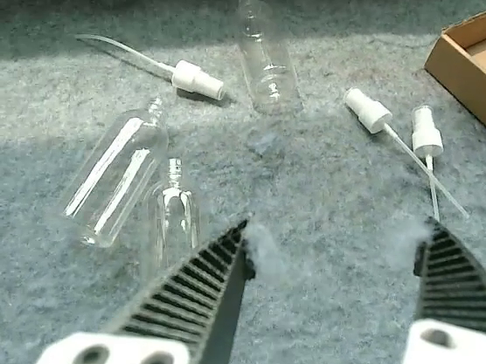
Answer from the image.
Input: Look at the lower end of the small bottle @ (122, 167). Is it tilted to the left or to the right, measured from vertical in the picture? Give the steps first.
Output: Ends: lower (77, 239); upper (163, 101)
Result: left
